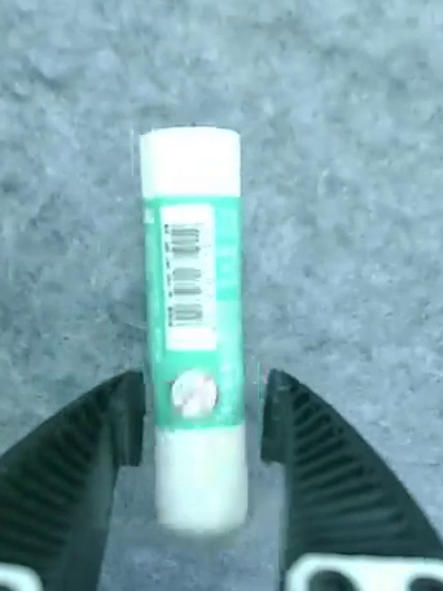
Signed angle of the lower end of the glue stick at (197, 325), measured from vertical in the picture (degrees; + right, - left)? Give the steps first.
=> Ends: lower (203, 534); upper (192, 128)
Result: 2
